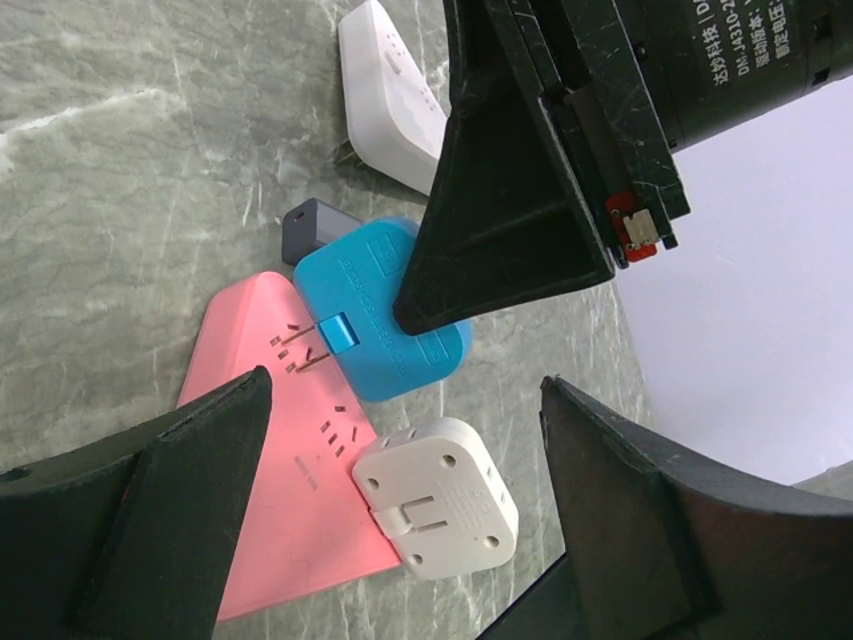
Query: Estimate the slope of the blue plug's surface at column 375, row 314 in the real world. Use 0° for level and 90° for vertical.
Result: 75 deg.
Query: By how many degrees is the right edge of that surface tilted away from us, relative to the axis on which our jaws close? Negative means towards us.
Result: -15
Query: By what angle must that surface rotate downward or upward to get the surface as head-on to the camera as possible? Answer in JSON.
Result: {"turn": "up", "degrees": 15}
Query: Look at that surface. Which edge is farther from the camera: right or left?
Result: The left edge.
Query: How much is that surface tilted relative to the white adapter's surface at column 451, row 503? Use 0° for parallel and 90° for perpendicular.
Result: 3 deg.
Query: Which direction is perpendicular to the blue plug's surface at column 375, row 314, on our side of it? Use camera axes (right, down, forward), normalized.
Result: x=-0.27, y=0.25, z=-0.93
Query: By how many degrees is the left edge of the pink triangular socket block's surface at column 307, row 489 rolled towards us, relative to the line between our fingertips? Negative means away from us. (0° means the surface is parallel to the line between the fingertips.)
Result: 57
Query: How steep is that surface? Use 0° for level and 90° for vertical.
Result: 10 deg.
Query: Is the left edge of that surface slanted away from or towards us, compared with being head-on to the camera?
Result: Towards.
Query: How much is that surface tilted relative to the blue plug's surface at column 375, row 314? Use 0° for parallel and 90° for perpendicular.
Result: 84 deg.
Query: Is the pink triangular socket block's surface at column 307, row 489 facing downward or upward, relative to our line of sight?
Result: Up.
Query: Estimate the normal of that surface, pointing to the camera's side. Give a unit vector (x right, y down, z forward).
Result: x=0.84, y=-0.33, z=-0.44
